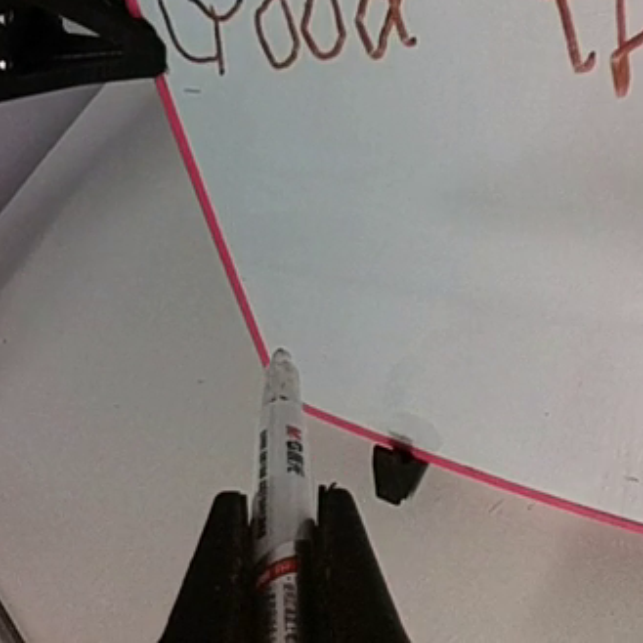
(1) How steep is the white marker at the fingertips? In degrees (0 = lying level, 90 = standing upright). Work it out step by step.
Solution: Ends: upper (283, 350); lower (280, 642)
Axis, lower to upper (right, down, forward): [-0.05, -0.41, 0.91]
Up: [-0.43, -0.43, -0.79]
Result: 31 degrees
